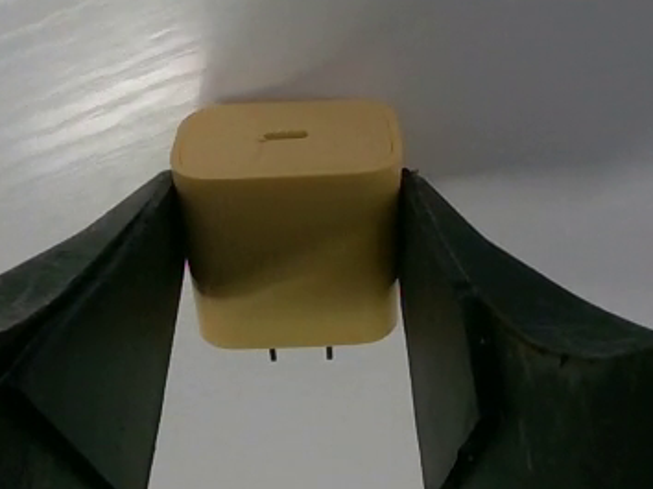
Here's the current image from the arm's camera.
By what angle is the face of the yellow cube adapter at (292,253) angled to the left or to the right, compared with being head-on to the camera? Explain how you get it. Normal (right, down, forward): (0.00, 0.60, -0.80)
Result: left by 3 degrees
